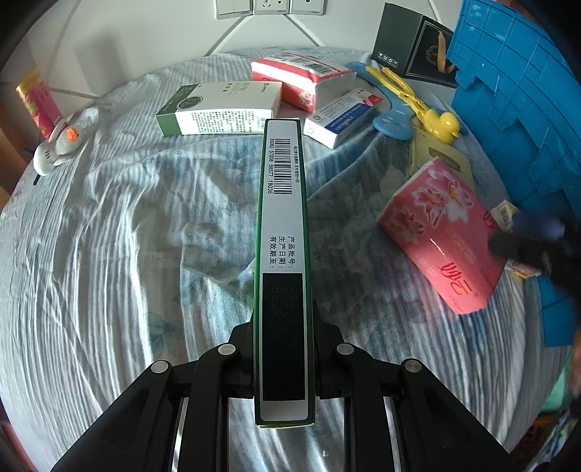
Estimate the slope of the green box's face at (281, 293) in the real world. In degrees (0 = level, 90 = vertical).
1°
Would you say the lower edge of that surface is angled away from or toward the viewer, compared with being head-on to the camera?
Toward
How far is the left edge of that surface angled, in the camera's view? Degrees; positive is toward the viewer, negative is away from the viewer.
0
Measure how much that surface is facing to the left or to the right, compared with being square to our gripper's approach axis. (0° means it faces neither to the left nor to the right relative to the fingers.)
0°
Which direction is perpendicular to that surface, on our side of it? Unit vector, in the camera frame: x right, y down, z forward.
x=0.03, y=-0.43, z=-0.90
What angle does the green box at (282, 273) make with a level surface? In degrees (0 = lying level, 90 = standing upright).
0°
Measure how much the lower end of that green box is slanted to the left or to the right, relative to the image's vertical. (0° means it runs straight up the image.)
Left by 1°
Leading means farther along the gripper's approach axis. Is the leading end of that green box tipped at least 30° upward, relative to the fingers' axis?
Yes
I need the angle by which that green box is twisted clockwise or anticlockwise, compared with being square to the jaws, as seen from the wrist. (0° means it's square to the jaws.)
Clockwise by 1°
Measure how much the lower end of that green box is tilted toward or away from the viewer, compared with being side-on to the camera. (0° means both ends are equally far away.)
Toward by 27°
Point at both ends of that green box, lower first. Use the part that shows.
(280, 427) and (285, 118)
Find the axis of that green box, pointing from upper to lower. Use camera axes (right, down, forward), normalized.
x=0.00, y=0.90, z=-0.43
